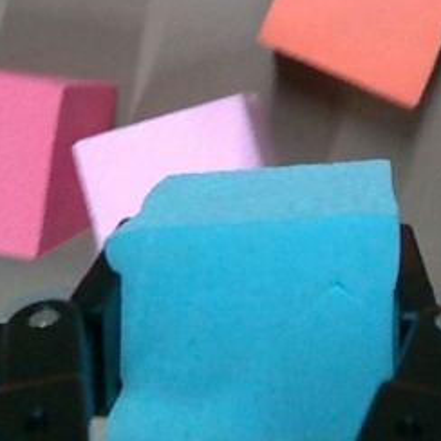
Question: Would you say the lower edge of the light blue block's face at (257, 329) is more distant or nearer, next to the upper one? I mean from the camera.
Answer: More distant.

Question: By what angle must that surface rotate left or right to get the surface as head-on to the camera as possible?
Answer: Turn it right by 6 degrees.

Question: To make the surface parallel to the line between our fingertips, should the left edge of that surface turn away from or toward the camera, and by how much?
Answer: Turn it toward the camera by 2 degrees.

